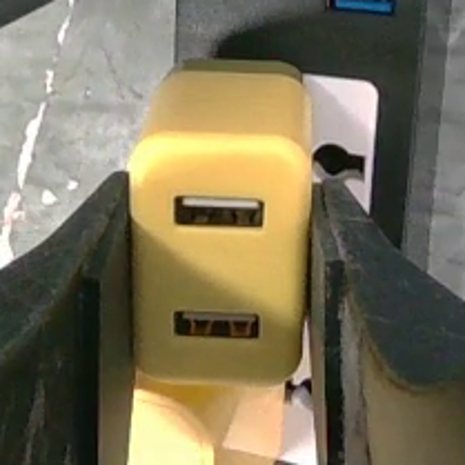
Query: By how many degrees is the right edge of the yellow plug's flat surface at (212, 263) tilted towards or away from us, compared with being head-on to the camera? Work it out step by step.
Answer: Normal (right, down, forward): (-0.09, 0.34, -0.93)
Result: 7 degrees towards.
